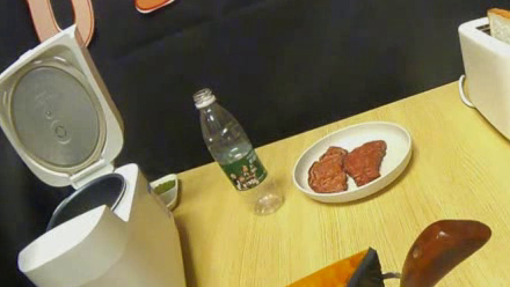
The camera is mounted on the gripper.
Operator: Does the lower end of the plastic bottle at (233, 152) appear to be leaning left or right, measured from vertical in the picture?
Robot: Right
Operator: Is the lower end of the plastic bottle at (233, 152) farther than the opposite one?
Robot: Yes
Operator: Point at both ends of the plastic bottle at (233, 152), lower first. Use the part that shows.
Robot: (274, 211) and (199, 90)
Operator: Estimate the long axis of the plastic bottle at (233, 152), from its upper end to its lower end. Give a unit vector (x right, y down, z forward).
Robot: x=0.45, y=0.84, z=0.30
